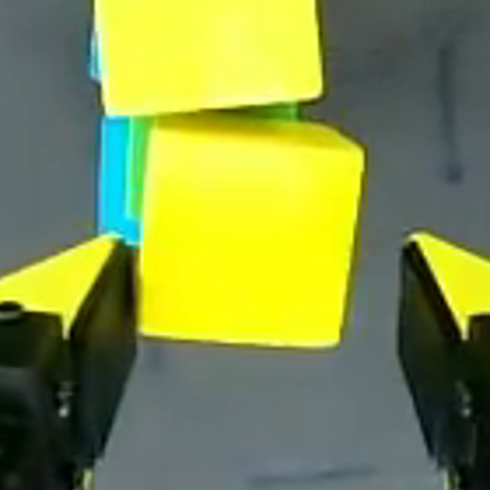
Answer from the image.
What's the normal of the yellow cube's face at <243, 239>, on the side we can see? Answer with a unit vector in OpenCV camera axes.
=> [0.02, 0.39, -0.92]
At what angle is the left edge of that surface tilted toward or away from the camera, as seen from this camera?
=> toward by 1 degree
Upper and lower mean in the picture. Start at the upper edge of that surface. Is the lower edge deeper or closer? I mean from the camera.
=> deeper
